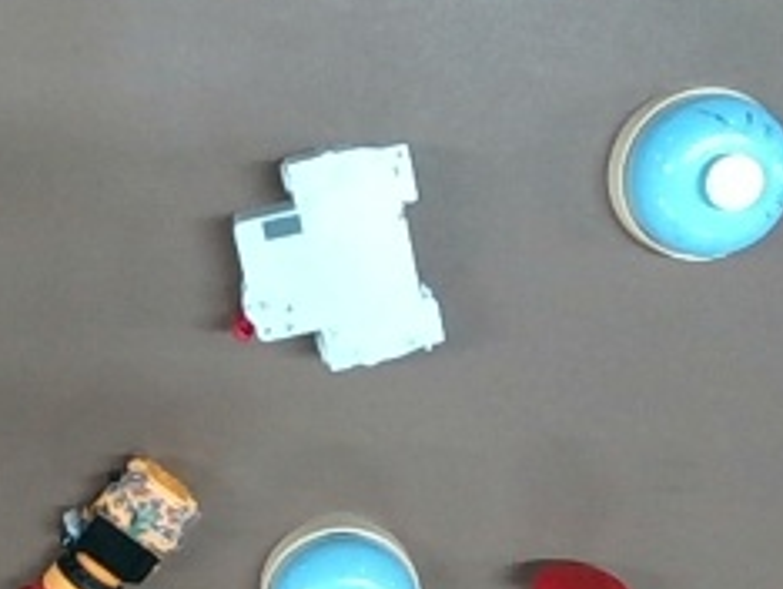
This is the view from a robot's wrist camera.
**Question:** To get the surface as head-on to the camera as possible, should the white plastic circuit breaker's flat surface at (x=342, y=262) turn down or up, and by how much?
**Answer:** Turn it up by 9°.

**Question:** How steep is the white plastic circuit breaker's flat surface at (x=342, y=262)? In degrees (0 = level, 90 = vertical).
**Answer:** 0°.

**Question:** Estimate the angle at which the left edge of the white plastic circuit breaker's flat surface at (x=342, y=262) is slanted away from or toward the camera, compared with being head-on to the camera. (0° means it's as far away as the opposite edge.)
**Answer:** Toward by 5°.

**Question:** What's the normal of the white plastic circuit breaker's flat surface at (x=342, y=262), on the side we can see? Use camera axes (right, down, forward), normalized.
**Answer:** (0.13, 0.18, -0.98)

